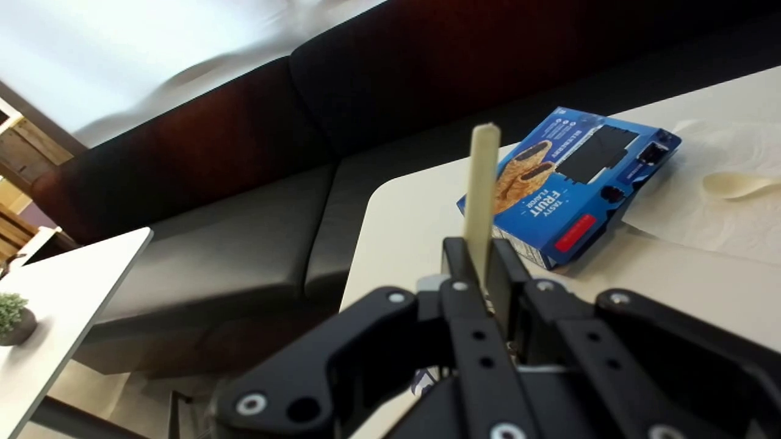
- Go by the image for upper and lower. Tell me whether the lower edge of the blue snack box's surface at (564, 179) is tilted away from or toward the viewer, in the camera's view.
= Toward the viewer.
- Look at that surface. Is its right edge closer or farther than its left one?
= Closer.
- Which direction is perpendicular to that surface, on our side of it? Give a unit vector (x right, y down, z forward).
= x=-0.46, y=-0.63, z=-0.62
